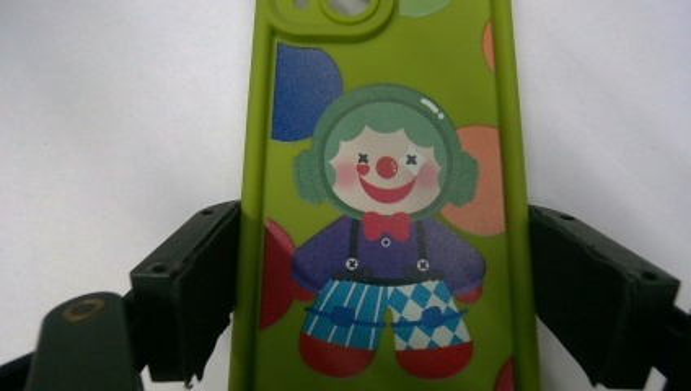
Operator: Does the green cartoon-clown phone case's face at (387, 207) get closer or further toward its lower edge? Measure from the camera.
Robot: closer
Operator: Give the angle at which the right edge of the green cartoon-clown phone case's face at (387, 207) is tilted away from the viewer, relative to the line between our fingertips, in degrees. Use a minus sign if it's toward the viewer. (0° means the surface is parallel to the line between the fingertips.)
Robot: -2
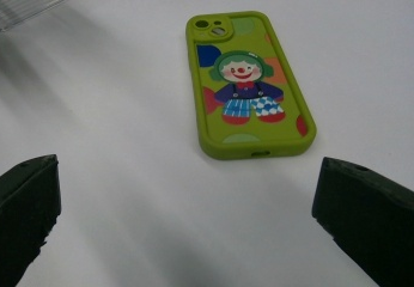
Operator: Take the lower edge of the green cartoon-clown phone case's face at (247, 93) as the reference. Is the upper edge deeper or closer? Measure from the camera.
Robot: deeper
